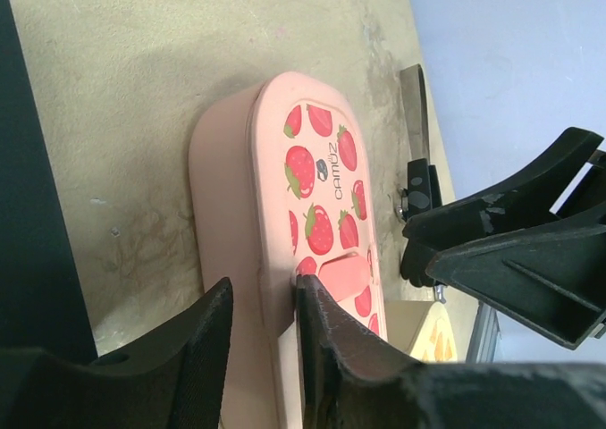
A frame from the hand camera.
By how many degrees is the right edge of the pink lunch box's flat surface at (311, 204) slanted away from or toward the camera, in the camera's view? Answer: 55° away
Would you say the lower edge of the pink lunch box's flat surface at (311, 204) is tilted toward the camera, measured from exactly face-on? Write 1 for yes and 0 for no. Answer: 1
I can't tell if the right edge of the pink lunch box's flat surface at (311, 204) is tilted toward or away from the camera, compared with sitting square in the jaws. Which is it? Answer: Away
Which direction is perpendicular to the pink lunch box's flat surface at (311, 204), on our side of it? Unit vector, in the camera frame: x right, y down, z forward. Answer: [0.80, -0.11, -0.58]
